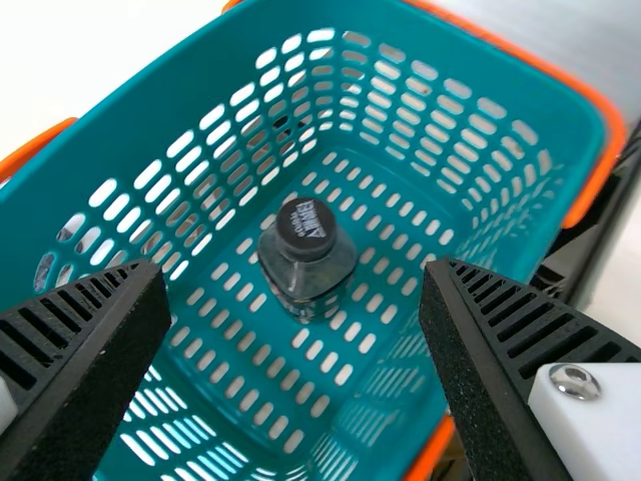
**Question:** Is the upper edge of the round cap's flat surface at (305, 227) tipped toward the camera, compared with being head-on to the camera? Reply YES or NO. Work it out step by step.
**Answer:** Normal (right, down, forward): [0.01, -0.41, -0.91]
Result: NO

